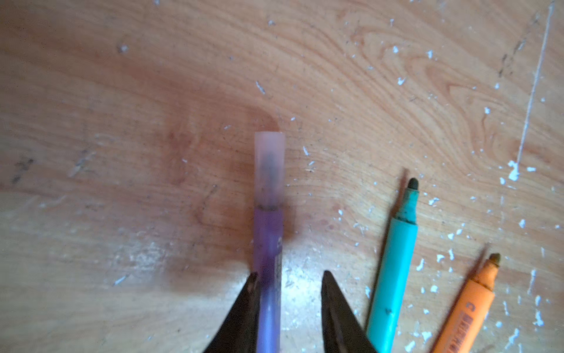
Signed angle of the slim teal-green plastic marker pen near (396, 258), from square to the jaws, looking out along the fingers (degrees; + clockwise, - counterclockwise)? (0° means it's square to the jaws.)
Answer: 13
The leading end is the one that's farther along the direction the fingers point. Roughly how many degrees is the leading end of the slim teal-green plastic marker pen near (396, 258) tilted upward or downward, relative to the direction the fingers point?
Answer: up by 65 degrees
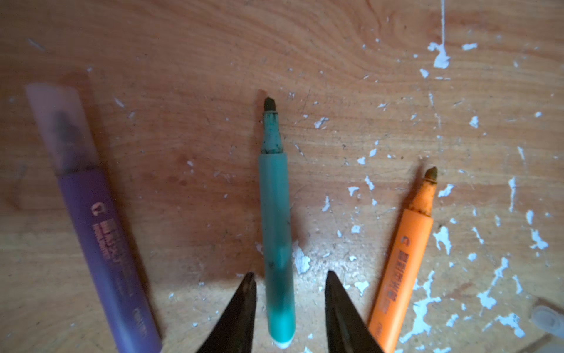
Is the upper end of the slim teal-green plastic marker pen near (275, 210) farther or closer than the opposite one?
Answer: closer
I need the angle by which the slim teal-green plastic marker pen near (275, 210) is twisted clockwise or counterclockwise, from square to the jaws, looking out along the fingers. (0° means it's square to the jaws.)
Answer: CCW by 3 degrees
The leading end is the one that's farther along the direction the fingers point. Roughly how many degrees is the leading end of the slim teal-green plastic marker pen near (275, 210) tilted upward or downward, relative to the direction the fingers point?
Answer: up by 67 degrees
